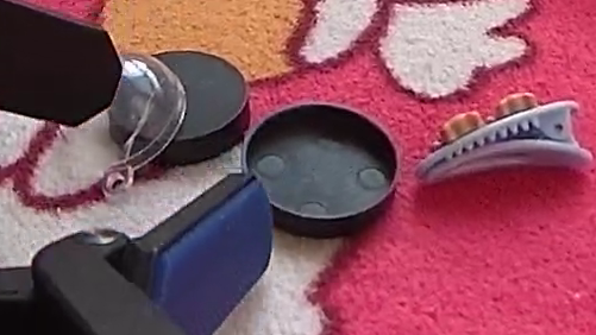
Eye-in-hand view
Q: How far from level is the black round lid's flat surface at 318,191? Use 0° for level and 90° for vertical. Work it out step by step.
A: Normal (right, down, forward): (-0.01, -0.68, -0.73)
Up: (-0.07, -0.71, -0.70)
Result: 4 degrees.
